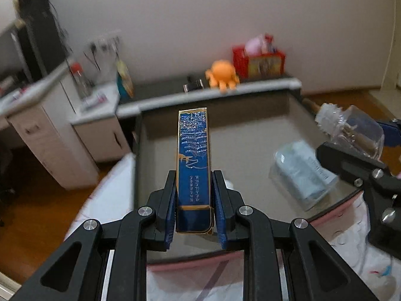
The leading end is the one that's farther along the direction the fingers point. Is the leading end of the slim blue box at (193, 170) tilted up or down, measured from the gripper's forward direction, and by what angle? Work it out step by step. Ends: upper (193, 108); lower (194, 233)
Axis, lower to upper (right, down, forward): (-0.02, -0.92, 0.39)
Fingers: (-0.05, -0.38, 0.92)
Result: 45° up
